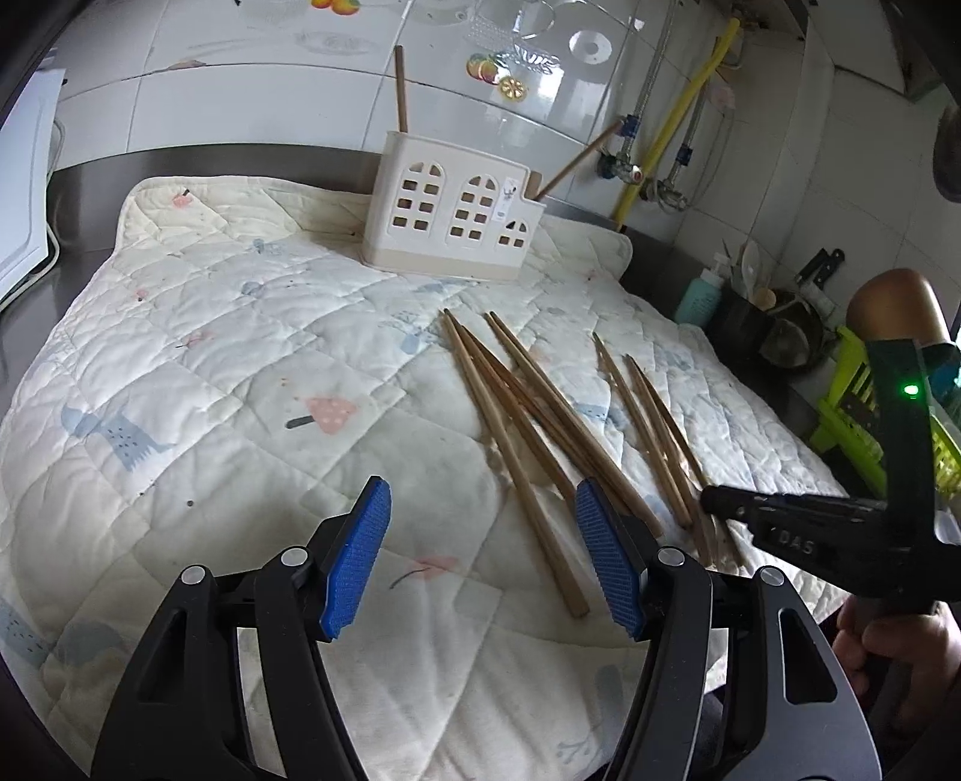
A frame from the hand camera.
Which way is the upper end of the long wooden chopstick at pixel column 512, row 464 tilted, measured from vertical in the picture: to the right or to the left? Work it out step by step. Ends: upper column 442, row 310; lower column 582, row 615
Result: To the left
